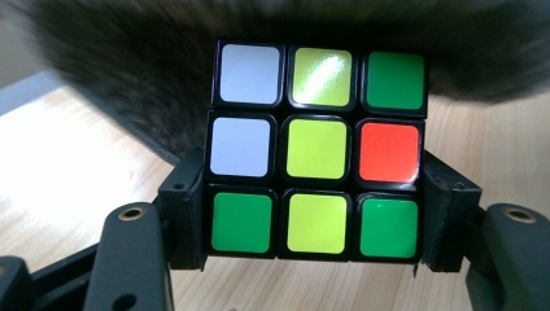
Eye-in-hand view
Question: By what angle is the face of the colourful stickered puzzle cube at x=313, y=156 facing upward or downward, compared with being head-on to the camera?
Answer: 1 deg downward

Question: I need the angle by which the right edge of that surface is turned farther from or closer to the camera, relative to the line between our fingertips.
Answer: 1 deg closer to the camera

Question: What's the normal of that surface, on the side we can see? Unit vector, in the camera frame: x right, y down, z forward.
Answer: (-0.02, 0.01, -1.00)

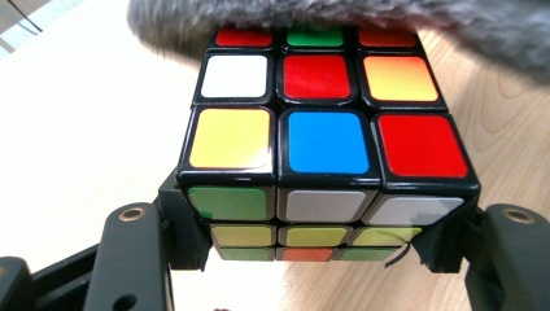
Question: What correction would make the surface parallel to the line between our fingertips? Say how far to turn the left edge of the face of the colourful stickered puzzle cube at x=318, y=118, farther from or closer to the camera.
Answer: Turn it 1 deg farther from the camera

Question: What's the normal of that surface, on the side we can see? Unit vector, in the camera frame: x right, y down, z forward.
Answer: (0.02, -0.49, -0.87)

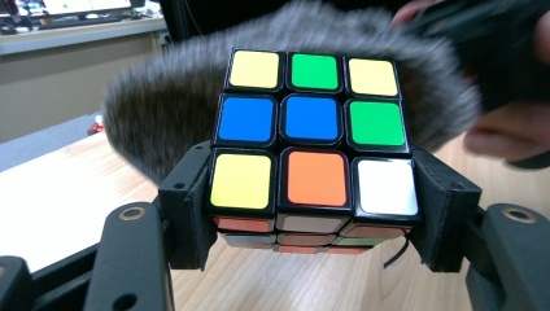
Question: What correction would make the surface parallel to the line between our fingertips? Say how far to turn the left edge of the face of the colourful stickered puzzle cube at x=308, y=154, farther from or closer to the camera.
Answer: 0 deg

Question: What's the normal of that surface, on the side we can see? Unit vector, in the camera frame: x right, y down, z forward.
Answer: (0.00, -0.39, -0.92)

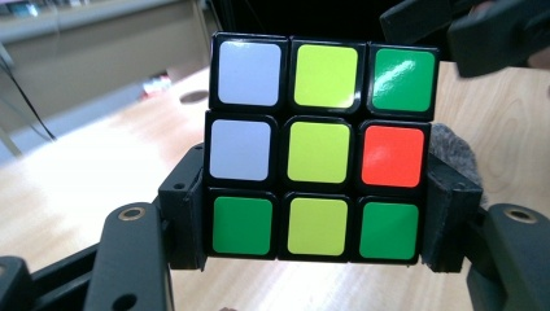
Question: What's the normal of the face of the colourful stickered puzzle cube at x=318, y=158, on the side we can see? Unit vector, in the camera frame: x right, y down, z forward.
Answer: (-0.06, 0.13, -0.99)

